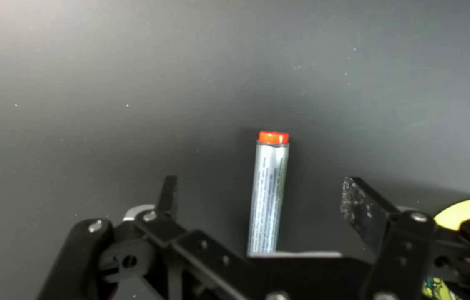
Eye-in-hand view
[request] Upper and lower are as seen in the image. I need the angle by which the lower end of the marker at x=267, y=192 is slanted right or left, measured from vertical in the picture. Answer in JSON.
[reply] {"direction": "left", "degrees": 6}
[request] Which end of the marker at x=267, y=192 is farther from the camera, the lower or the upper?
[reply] Lower.
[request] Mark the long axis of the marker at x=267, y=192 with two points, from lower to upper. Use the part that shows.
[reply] x=261, y=257 and x=274, y=131
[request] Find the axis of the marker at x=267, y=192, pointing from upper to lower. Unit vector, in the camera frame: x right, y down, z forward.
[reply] (-0.08, 0.98, 0.18)
